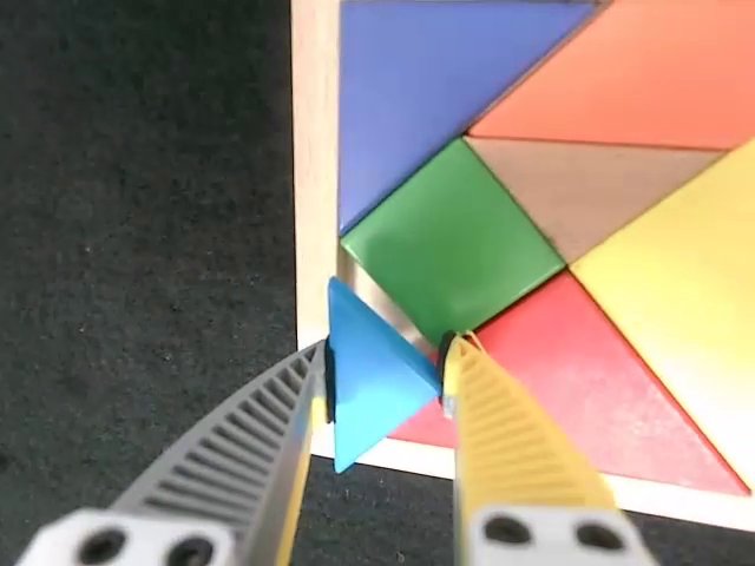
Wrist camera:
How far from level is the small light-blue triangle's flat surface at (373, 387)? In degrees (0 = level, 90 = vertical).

4 degrees

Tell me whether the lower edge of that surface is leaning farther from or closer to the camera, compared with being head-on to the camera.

farther

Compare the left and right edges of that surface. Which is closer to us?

right

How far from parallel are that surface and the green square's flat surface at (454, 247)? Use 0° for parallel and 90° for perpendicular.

4 degrees

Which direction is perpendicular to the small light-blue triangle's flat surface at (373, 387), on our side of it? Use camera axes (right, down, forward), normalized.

(-0.12, 0.32, -0.94)

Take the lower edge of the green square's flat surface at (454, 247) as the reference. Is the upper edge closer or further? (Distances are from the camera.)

closer

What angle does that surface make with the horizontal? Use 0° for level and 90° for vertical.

1 degree

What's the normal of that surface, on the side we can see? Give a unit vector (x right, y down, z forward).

(-0.19, 0.33, -0.93)

